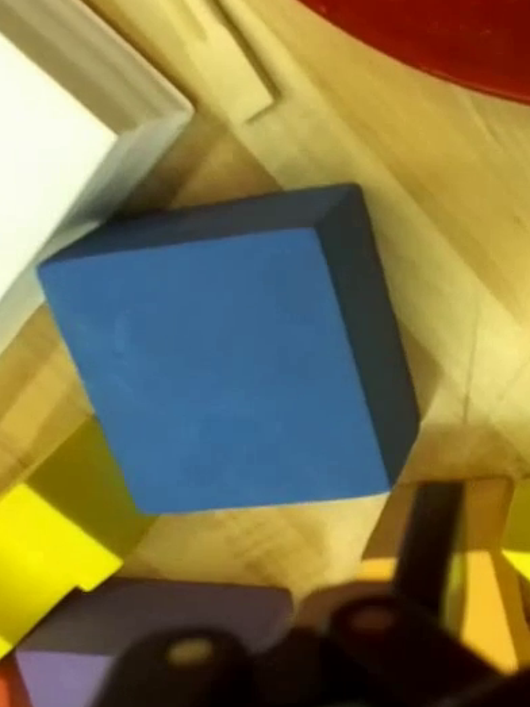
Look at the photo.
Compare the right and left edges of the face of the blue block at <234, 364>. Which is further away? the left edge
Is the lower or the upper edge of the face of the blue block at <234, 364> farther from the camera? the lower edge
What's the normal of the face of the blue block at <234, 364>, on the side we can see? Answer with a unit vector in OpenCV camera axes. (-0.36, 0.42, -0.83)
